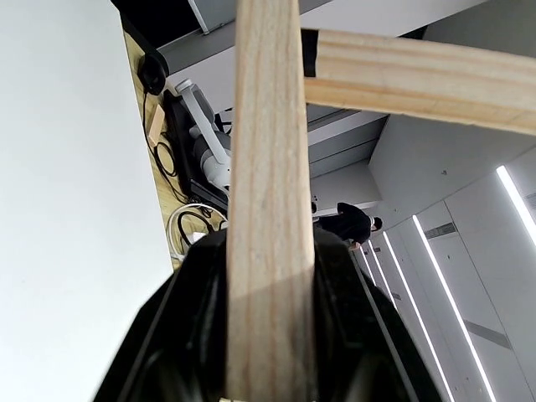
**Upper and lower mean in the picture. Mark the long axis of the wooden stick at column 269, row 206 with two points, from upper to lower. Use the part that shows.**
column 264, row 0 and column 274, row 401

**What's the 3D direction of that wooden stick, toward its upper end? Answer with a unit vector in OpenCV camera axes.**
[-0.02, -0.93, 0.35]

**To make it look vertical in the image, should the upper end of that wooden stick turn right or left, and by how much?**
turn it right by 1°

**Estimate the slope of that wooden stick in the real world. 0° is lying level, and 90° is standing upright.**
14°

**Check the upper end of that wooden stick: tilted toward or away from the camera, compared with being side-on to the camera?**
away

